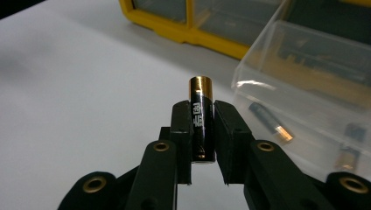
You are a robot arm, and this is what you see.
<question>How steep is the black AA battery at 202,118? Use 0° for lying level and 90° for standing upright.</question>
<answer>13°</answer>
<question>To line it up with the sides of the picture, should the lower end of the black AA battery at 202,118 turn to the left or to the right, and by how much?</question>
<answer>Turn it 3° to the left</answer>
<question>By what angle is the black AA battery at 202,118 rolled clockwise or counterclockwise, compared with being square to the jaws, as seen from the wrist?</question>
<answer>1° counterclockwise</answer>
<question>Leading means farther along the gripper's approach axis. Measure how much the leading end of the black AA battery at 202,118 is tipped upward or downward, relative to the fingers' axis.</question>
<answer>48° upward</answer>
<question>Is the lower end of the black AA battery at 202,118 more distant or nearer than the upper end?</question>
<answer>Nearer</answer>
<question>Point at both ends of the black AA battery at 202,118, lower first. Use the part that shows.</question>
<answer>204,162 and 200,76</answer>
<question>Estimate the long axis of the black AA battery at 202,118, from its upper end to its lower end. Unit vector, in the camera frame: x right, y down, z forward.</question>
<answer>x=0.01, y=0.92, z=-0.40</answer>
